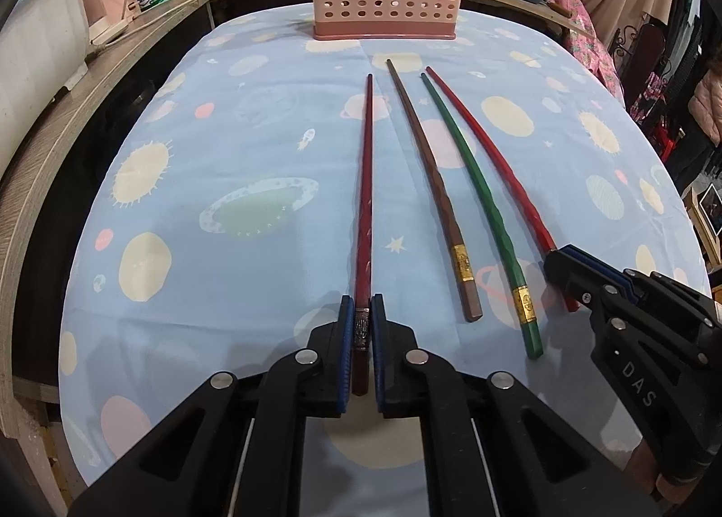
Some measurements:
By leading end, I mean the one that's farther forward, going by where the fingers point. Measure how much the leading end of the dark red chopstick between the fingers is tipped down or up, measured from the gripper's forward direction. 46° up.
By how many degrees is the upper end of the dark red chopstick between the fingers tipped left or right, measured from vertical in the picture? 2° right.
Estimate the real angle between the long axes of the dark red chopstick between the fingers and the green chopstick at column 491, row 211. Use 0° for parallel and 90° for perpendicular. 10°.
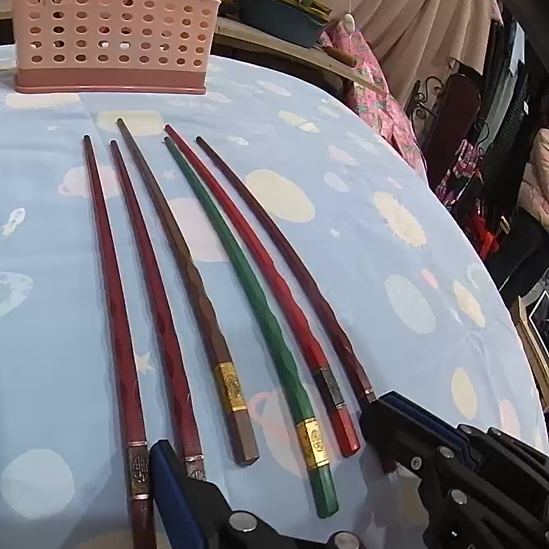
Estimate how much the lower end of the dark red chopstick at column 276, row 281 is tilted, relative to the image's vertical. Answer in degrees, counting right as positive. 30
